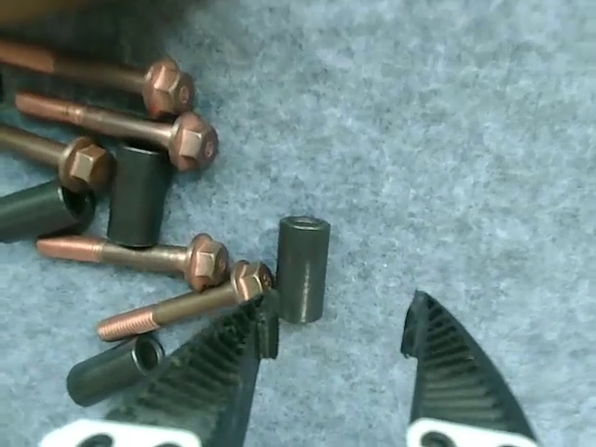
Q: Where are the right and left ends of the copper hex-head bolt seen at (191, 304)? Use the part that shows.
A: (272, 277) and (99, 336)
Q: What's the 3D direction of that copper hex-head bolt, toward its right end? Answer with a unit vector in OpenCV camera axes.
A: x=0.89, y=-0.33, z=-0.32
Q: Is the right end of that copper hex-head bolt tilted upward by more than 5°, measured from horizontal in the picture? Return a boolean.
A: true
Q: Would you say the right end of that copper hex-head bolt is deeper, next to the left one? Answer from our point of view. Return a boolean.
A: false
